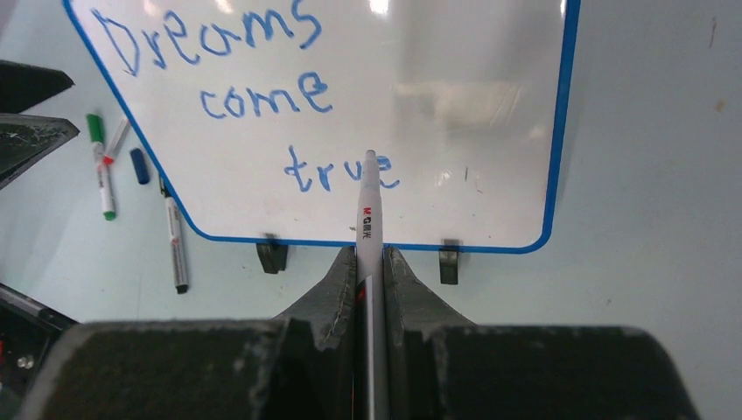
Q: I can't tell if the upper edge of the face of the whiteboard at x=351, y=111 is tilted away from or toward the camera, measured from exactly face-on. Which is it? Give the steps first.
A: Normal (right, down, forward): [-0.25, 0.61, -0.75]
Result: Toward the camera
